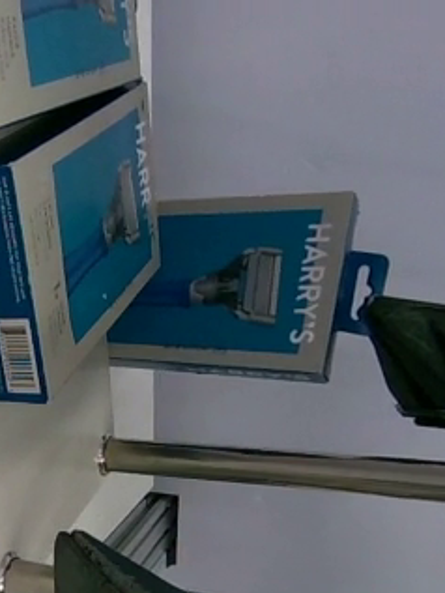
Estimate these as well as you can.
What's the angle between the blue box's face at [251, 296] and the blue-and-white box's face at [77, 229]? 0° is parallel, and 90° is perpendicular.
89°
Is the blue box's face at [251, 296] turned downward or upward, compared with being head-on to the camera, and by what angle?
6° up
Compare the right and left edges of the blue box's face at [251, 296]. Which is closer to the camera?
right
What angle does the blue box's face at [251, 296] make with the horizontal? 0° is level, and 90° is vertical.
90°
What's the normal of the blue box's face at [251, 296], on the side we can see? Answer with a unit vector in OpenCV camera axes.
[-0.20, -0.10, -0.97]
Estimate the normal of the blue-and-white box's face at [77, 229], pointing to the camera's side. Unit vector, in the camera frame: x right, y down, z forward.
[0.98, 0.00, -0.19]
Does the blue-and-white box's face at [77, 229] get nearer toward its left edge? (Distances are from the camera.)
yes
